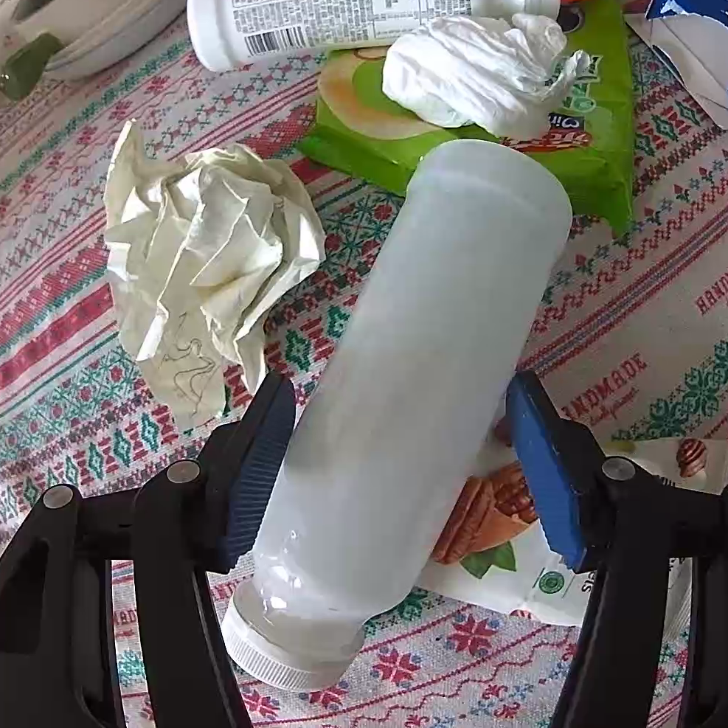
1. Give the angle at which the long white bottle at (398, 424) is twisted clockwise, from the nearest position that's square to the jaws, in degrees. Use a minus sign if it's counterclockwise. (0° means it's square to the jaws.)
25
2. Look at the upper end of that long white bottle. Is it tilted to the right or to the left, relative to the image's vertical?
right
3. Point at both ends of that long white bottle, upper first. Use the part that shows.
(512, 149) and (271, 684)
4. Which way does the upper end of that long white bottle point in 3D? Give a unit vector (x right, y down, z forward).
[0.40, -0.91, -0.05]
